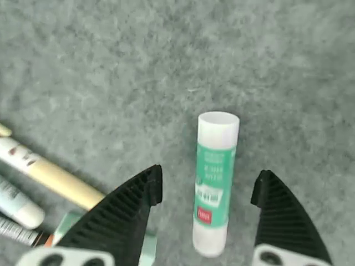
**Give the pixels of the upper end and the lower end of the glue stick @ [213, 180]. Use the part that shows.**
[219, 111] and [207, 256]

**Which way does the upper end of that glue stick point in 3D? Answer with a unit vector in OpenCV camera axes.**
[0.02, -0.94, -0.34]

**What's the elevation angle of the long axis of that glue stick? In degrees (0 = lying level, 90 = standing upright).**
1°

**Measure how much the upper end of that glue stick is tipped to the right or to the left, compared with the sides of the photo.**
5° to the right

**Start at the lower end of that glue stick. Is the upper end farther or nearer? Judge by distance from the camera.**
nearer

